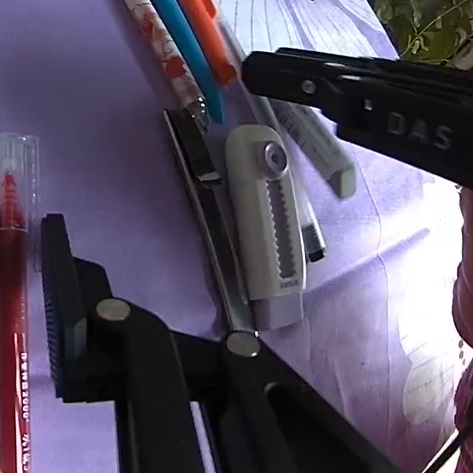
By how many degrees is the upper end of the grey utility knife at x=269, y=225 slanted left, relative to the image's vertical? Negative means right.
6
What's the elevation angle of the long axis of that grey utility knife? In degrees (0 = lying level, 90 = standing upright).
4 deg
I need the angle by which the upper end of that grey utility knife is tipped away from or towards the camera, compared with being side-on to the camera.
8 deg away from the camera
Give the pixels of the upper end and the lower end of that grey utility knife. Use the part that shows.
x=253, y=122 and x=275, y=329
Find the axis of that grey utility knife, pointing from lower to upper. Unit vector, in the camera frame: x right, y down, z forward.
(-0.12, -0.99, 0.12)
